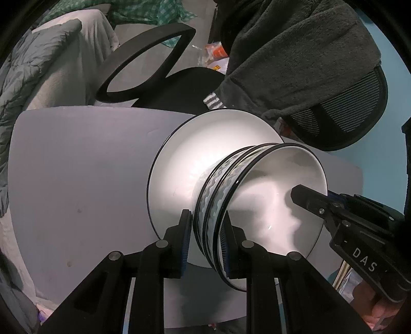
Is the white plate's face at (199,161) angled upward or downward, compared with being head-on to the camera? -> downward
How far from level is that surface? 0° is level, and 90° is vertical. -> 11 degrees
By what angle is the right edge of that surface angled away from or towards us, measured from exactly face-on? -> 11 degrees away from us
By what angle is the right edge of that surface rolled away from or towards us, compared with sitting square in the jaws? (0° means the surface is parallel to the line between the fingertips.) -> 12 degrees away from us
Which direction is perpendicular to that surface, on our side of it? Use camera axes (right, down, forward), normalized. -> [0.22, 0.20, -0.95]
